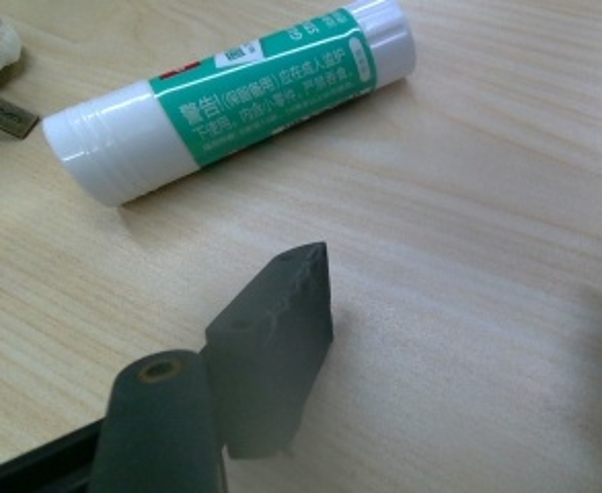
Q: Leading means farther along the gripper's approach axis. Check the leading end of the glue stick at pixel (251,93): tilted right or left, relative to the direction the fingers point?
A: right
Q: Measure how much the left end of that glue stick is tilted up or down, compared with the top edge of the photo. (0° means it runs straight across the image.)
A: 23 degrees down
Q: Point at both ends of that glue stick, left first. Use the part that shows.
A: (68,169) and (408,28)
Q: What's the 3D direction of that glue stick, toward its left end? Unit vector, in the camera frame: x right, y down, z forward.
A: [-0.87, 0.48, -0.02]
